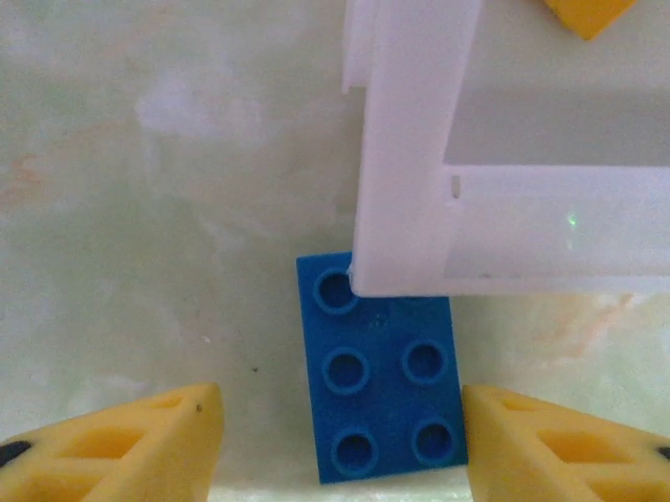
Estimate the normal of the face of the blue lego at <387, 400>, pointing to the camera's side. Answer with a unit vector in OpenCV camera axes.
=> [0.04, -0.06, -1.00]
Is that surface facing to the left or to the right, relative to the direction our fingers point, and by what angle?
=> 4° to the right.
